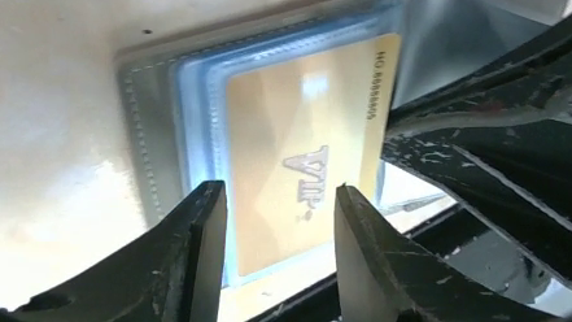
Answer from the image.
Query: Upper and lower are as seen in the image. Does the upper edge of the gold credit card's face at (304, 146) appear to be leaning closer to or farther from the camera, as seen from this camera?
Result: Closer.
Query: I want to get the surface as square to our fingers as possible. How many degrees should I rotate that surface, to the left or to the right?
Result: Turn it left by 25°.
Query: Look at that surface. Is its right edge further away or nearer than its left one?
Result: Further away.
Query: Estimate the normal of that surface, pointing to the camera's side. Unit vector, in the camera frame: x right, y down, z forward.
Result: x=0.42, y=0.59, z=-0.69
